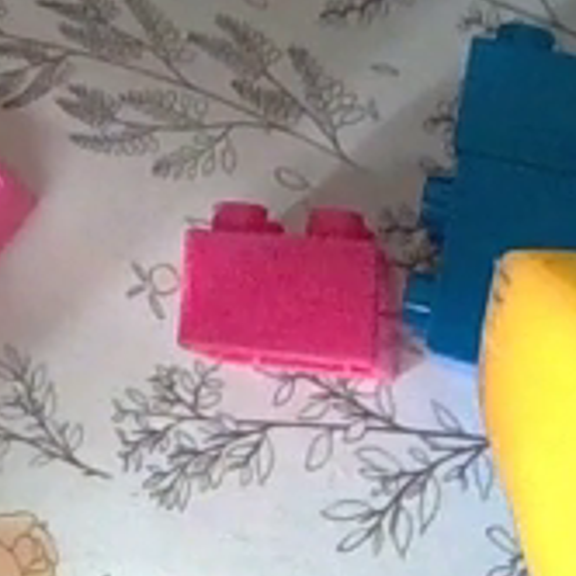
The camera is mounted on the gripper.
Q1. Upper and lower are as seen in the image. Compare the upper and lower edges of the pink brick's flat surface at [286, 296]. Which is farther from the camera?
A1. The upper edge.

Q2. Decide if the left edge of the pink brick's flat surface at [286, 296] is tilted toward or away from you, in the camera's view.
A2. Away from me.

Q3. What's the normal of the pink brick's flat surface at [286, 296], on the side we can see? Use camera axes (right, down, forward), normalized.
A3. x=-0.15, y=-0.17, z=-0.97

